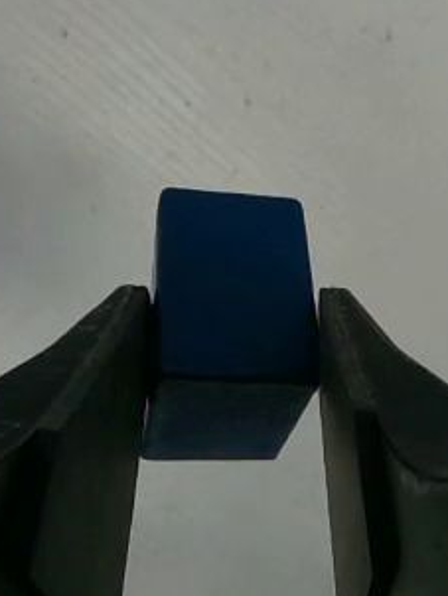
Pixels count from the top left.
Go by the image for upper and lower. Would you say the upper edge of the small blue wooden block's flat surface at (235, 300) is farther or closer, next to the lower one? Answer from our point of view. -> farther
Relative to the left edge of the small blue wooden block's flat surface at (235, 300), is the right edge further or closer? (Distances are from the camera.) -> further
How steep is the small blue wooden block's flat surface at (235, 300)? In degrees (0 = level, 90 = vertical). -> 44 degrees
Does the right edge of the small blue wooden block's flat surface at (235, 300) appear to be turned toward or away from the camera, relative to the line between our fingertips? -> away from the camera
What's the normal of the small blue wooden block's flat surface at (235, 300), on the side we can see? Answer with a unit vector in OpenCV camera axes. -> [0.12, -0.48, -0.87]
